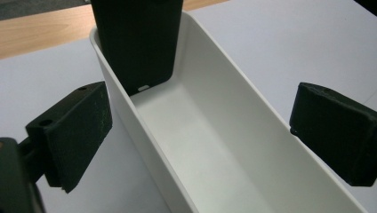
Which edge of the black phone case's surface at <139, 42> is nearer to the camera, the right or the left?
the left edge

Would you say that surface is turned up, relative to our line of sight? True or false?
false

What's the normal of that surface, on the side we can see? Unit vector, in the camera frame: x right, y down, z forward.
(0.55, 0.76, -0.36)

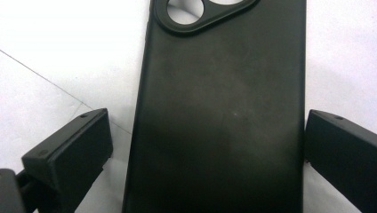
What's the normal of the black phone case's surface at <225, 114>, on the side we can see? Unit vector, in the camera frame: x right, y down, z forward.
(-0.01, -0.09, -1.00)

